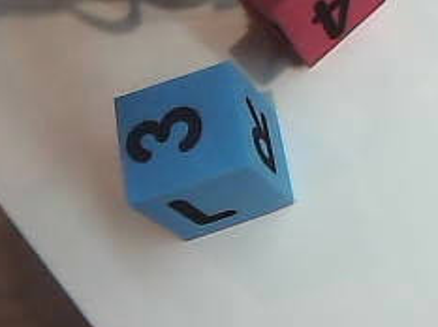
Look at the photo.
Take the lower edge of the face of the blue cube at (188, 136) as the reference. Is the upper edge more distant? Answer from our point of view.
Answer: Yes
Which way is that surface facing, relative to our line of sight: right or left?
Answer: Left
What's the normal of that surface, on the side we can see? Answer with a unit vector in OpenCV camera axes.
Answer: [-0.38, -0.40, -0.83]
